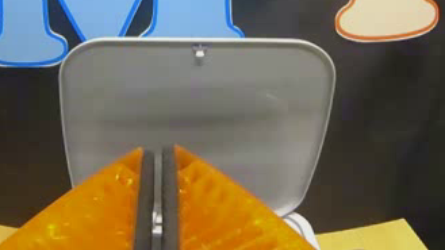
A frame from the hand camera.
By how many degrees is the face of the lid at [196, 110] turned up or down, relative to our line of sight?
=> Down by 31 degrees
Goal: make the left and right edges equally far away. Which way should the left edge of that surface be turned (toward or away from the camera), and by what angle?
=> Turn it away from the camera by 3 degrees
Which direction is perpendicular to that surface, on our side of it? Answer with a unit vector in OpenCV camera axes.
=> x=0.10, y=0.55, z=-0.83
